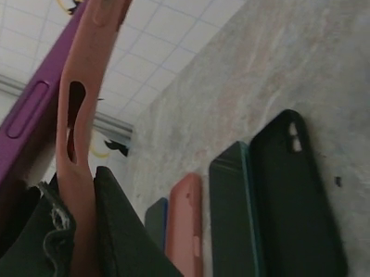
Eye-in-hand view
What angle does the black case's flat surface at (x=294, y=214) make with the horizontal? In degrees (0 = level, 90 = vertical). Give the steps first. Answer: Normal (right, down, forward): (-0.88, -0.31, -0.37)
Up: (-0.86, -0.33, -0.38)
Result: 1°
